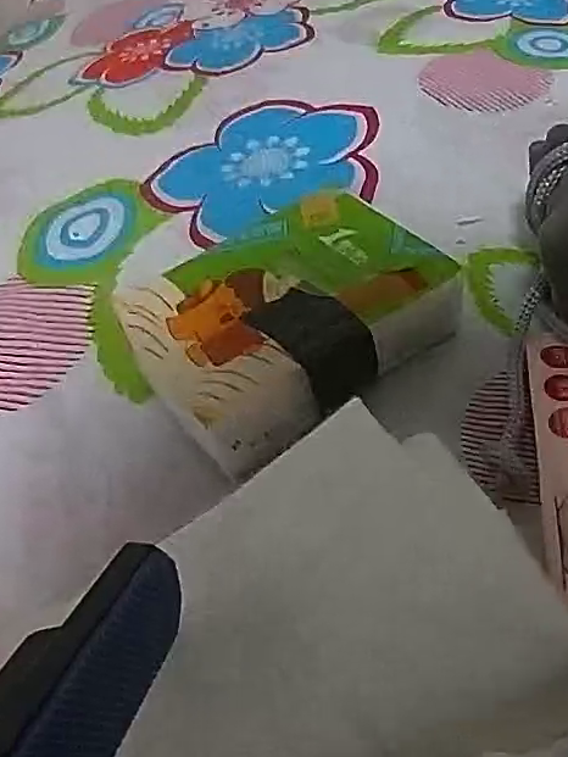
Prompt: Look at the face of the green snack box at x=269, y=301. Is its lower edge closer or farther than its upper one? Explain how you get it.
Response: Normal (right, down, forward): x=-0.22, y=-0.66, z=-0.72
Result: closer

